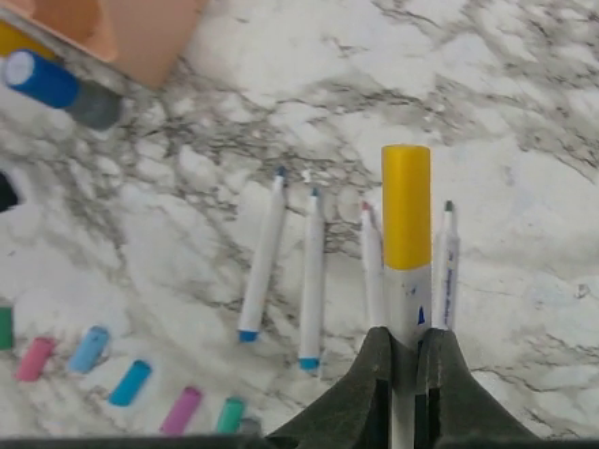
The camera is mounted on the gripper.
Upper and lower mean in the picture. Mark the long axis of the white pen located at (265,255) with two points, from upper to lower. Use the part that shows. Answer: (285,168) and (245,342)
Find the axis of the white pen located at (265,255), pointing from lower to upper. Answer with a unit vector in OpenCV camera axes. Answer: (0.22, -0.96, 0.17)
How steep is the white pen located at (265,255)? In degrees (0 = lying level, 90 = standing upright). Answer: 3°.
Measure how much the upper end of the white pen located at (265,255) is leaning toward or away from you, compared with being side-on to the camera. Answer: 6° away from me.
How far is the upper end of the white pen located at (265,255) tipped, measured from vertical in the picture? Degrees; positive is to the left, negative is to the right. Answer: -13
